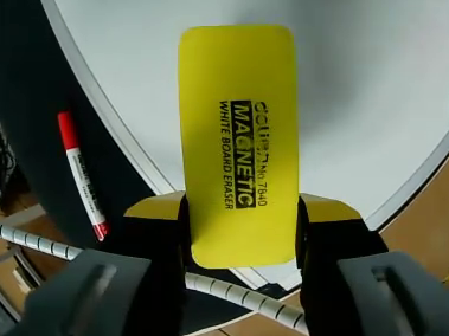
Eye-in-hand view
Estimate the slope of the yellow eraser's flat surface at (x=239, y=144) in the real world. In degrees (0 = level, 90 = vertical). 9°
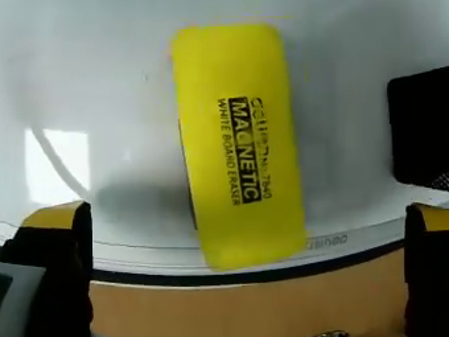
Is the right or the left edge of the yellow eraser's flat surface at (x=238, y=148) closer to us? left
